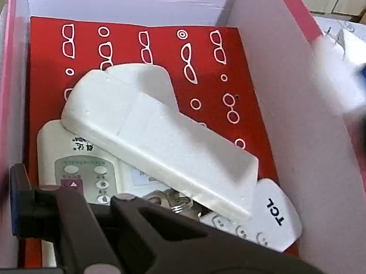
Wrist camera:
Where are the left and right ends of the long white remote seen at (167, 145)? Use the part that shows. (72, 90) and (258, 200)
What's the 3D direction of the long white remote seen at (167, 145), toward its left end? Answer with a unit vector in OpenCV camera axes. x=-0.85, y=-0.49, z=-0.18
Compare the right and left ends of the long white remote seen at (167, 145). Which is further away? right
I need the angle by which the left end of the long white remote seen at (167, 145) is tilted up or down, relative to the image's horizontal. 30° up
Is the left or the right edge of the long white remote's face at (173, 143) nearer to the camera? left
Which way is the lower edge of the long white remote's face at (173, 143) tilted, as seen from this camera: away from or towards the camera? towards
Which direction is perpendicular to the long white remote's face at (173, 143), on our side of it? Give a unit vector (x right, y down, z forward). x=0.45, y=-0.51, z=-0.74
